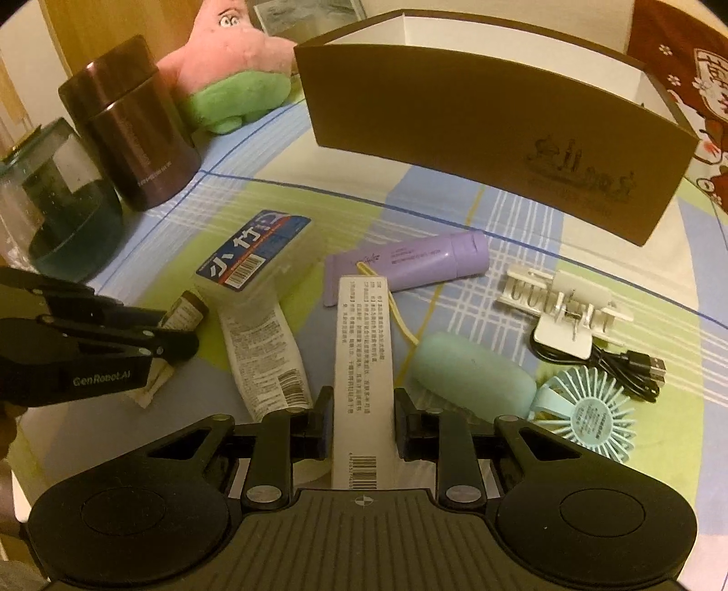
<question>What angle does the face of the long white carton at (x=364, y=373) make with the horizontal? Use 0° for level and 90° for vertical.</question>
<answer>8 deg.</answer>
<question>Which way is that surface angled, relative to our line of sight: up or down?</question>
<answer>Up.</answer>
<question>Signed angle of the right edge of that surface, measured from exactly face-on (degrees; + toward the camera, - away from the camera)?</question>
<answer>1</answer>
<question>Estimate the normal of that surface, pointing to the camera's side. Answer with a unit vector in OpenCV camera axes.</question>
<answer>x=-0.01, y=-0.65, z=-0.76</answer>
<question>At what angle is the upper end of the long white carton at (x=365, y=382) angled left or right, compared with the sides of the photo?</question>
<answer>Left by 2 deg.</answer>
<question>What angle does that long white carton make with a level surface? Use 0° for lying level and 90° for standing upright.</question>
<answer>5 deg.</answer>
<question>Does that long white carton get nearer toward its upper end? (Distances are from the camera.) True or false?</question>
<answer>False.</answer>
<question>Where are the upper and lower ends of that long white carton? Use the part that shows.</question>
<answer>(x=361, y=275) and (x=368, y=489)</answer>
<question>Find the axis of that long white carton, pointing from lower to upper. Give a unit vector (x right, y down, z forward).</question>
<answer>x=-0.03, y=-0.76, z=0.64</answer>
